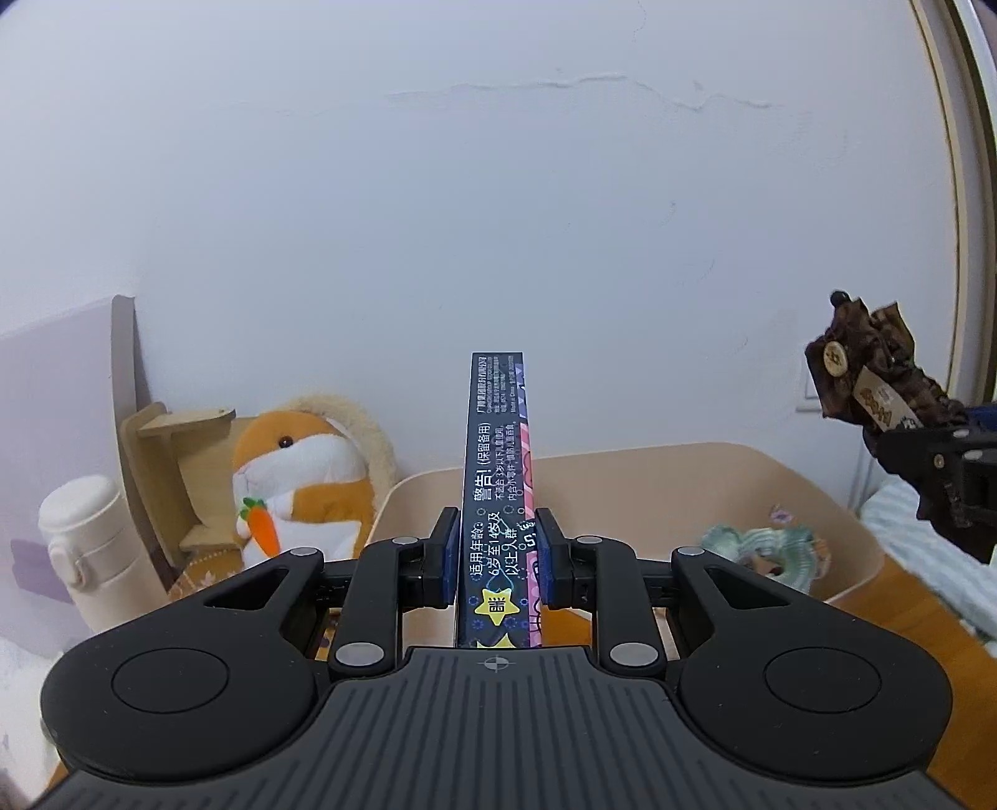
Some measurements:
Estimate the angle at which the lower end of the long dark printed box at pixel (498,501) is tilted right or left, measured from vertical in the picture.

left by 1°

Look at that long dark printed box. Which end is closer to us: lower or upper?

lower

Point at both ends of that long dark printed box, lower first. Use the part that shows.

(496,648) and (500,352)

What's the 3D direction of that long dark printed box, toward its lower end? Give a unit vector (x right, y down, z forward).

x=-0.01, y=0.58, z=-0.82

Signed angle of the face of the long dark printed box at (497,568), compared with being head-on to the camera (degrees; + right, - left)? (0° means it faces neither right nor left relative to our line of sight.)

-1

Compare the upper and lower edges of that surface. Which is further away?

upper

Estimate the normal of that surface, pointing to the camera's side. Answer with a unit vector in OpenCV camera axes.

x=-0.01, y=-0.84, z=-0.55

